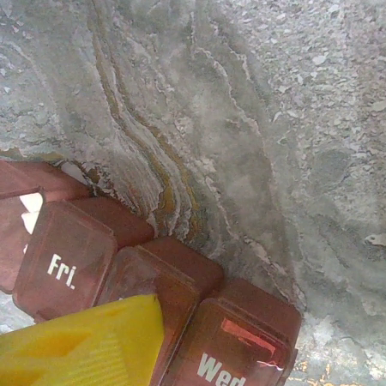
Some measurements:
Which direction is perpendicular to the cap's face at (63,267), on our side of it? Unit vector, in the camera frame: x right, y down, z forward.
(-0.49, 0.06, -0.87)
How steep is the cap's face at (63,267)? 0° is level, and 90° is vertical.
3°
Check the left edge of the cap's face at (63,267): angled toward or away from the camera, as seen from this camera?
away
